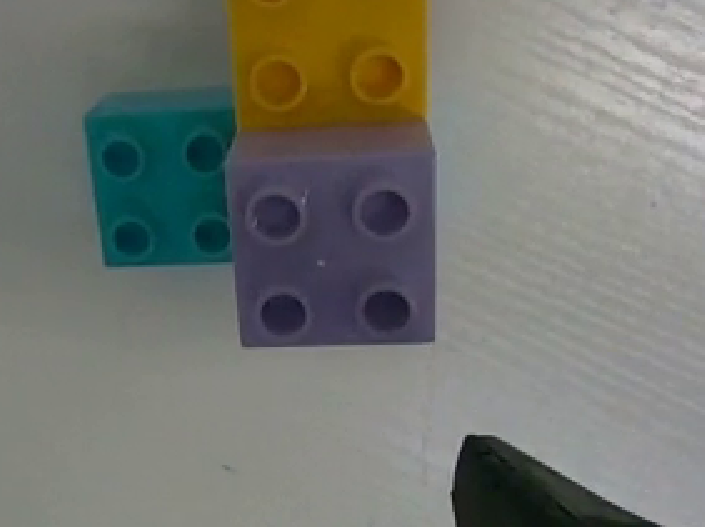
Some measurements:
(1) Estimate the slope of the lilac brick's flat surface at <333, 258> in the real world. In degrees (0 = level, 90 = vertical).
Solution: 1 deg
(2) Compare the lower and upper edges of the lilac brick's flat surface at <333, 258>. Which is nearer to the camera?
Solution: the upper edge
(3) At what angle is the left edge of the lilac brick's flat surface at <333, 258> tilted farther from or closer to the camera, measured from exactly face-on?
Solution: farther from the camera by 2 deg
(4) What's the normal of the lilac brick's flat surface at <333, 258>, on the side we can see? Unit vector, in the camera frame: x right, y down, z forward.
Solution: (-0.02, 0.35, -0.94)
